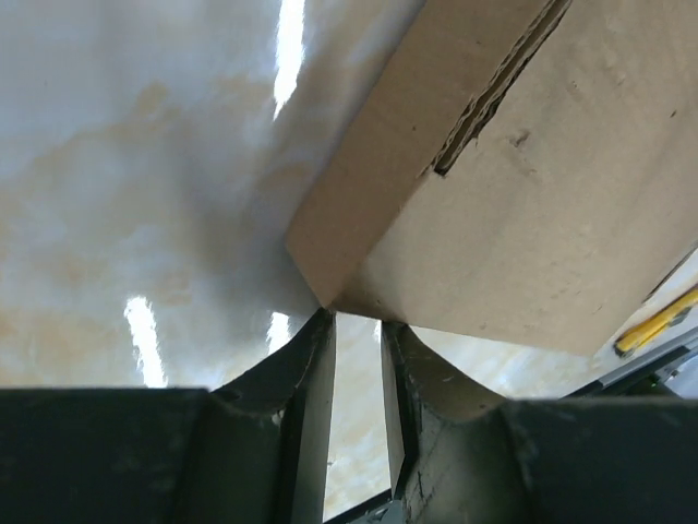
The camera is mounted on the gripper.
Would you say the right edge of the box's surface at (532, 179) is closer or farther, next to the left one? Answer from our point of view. Farther
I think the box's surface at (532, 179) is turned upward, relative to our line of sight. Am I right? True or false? False
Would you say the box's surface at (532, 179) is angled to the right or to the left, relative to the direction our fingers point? To the right
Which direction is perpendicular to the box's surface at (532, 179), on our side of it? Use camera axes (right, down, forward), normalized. (0.44, 0.58, -0.69)
